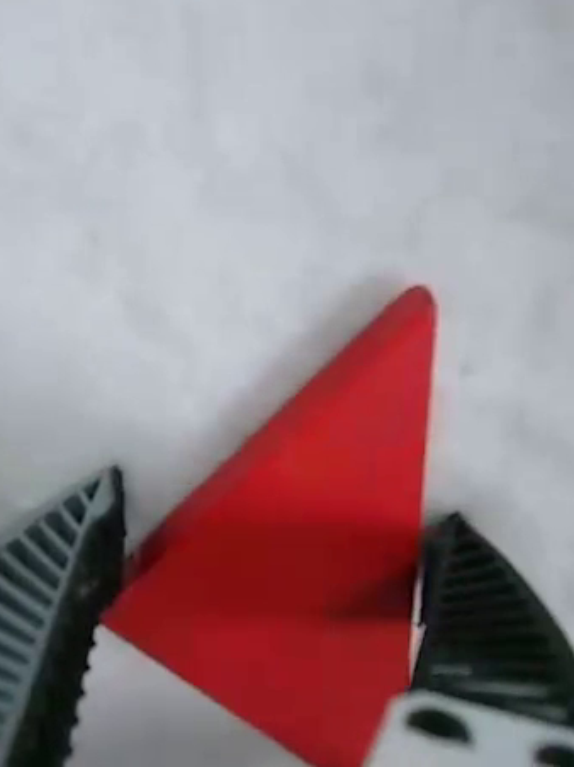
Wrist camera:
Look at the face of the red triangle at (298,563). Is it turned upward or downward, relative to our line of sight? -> Downward.
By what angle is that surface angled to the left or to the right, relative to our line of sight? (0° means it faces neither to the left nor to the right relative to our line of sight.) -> To the right by 12°.
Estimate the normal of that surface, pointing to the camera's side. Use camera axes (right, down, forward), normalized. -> (0.15, 0.52, -0.84)
